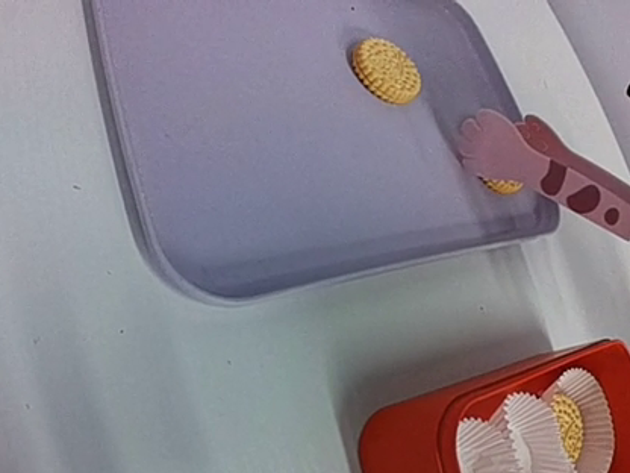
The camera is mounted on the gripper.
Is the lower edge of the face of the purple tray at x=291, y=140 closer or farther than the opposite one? closer
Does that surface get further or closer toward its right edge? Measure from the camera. further
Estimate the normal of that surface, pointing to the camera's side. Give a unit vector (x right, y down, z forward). (0.51, -0.36, -0.78)
